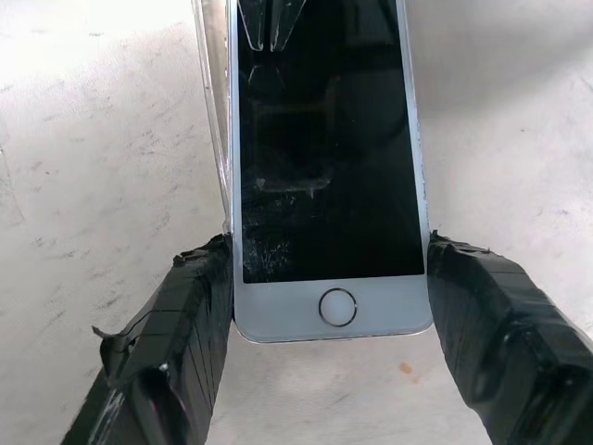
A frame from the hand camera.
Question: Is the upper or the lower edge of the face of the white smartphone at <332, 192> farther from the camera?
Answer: Upper

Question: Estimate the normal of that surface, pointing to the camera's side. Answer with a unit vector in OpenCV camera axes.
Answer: [0.02, -0.12, -0.99]

